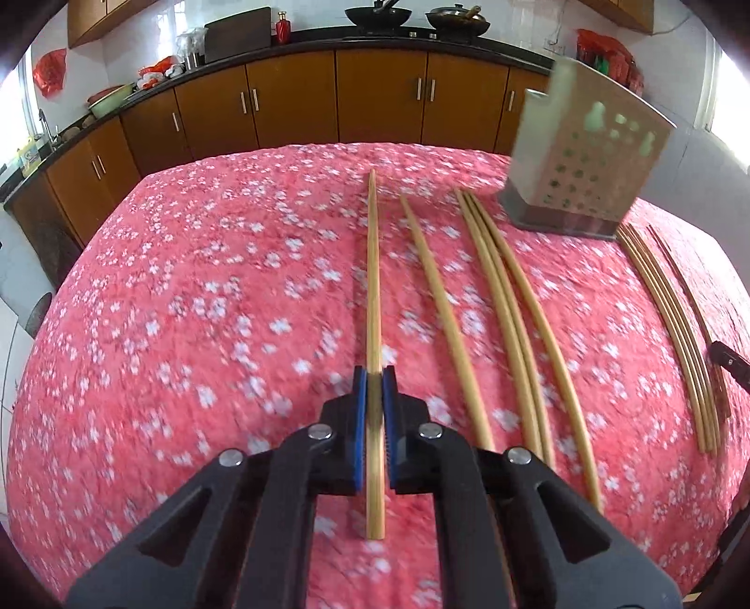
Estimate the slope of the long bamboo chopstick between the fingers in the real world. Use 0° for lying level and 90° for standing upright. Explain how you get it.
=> Ends: upper x=372, y=169; lower x=376, y=539
Axis, lower to upper (right, down, forward): [-0.01, -0.79, 0.61]
Up: [0.02, -0.60, -0.80]
Result: 1°
